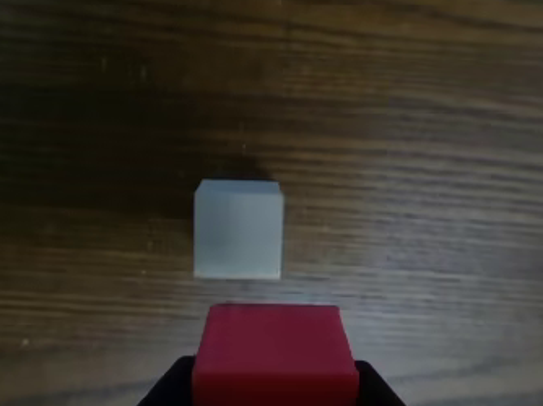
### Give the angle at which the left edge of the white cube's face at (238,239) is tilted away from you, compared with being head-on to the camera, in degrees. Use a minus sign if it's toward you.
4

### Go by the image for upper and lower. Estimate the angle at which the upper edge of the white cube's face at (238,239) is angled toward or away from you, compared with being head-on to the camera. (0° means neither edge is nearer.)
Toward by 15 degrees.

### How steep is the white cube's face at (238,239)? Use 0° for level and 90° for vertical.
3 degrees.

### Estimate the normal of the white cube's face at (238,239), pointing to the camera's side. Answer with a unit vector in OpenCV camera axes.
[0.00, 0.18, -0.98]

